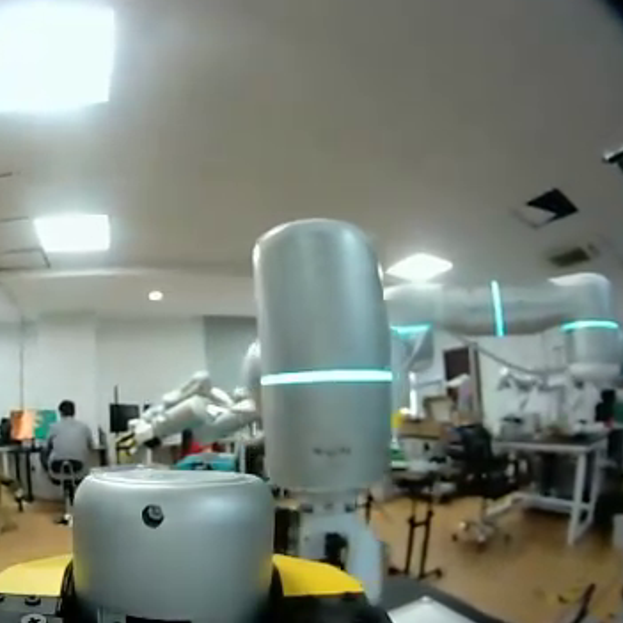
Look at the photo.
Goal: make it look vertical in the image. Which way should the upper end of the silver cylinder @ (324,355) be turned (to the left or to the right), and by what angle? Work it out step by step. Ends: upper (312,219); lower (323,492)
Result: Turn it to the right by 2°.
